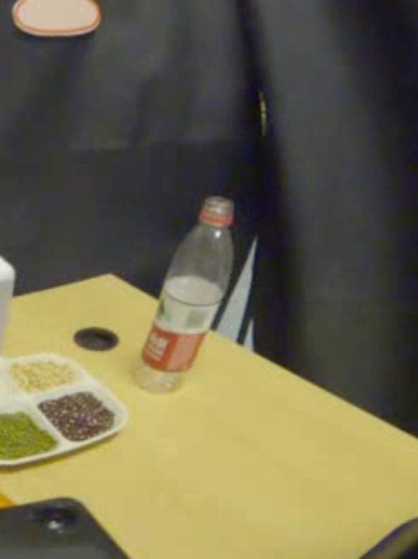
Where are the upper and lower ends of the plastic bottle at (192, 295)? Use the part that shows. (222, 197) and (150, 390)
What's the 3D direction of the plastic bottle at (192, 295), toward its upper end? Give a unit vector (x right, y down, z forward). x=0.28, y=-0.91, z=-0.30
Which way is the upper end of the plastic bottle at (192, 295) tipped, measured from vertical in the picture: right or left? Right
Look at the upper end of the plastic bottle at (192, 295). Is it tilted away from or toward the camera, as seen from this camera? Toward the camera
